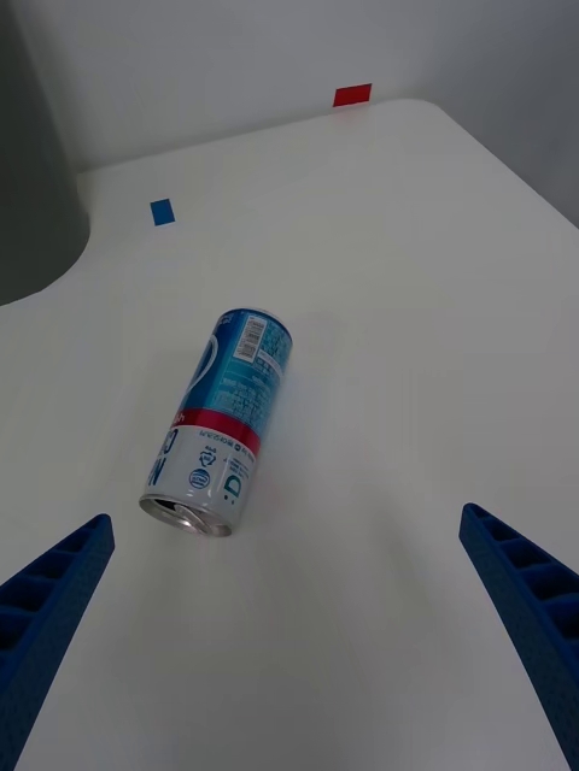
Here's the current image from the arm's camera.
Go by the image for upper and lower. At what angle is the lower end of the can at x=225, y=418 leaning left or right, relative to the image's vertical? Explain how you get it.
Ends: lower x=183, y=528; upper x=265, y=311
Result: 21 deg left
